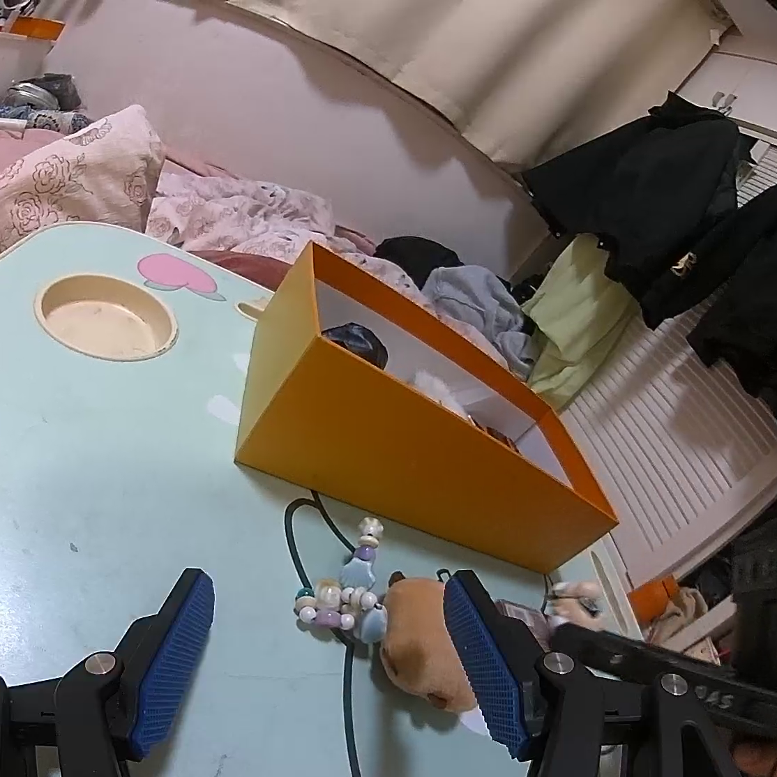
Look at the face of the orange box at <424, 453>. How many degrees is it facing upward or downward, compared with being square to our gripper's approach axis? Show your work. Normal (right, down, forward): (0.13, 0.60, -0.79)
Fingers: (-0.16, -0.08, 0.98)
Result: 32 degrees down.
